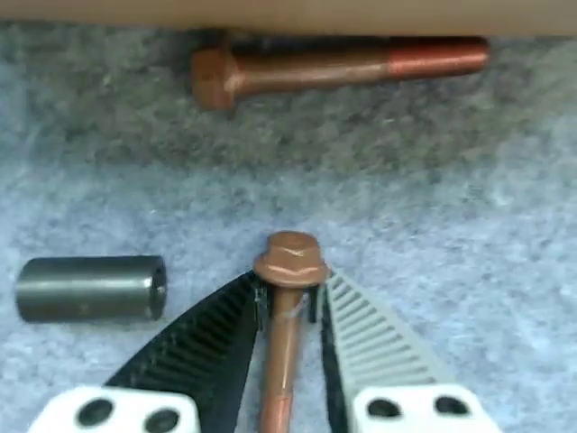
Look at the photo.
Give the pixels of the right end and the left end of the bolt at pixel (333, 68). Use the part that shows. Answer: (488, 53) and (191, 81)
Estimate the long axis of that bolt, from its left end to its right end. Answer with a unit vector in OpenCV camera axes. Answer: [0.98, -0.14, 0.13]
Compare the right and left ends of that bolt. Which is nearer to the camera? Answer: Left
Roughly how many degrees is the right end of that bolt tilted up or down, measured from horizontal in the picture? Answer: Up by 6 deg
